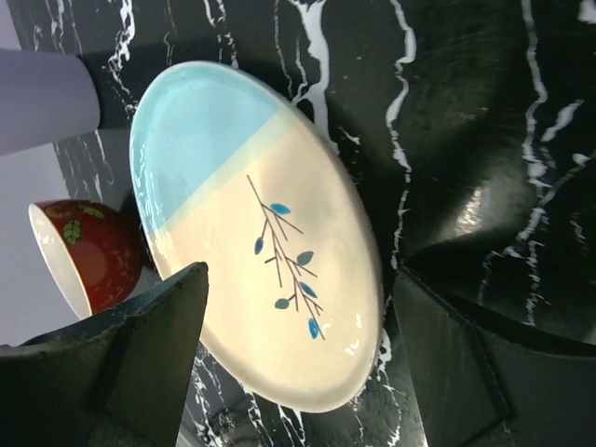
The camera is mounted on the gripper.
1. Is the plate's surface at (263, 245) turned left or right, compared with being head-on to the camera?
Left.
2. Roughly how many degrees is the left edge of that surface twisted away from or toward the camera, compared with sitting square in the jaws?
Away by 42°.
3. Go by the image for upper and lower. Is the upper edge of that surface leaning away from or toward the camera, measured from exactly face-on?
Toward.
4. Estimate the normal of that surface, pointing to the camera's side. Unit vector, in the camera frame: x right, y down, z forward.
x=-0.68, y=0.33, z=-0.65
